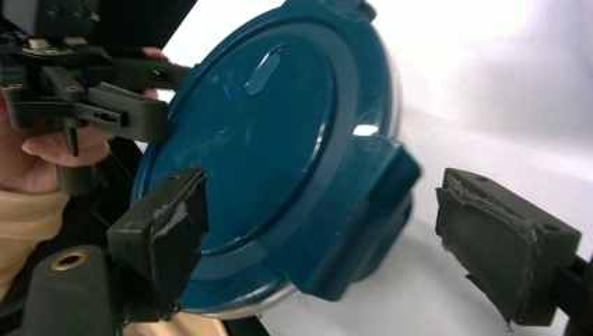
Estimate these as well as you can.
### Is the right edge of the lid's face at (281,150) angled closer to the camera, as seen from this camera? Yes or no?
yes

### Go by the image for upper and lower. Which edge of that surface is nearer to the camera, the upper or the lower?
lower

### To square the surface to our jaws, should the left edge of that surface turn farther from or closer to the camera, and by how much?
turn it closer to the camera by 35 degrees

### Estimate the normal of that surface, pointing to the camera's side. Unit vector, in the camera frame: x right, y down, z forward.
(-0.56, -0.39, -0.73)

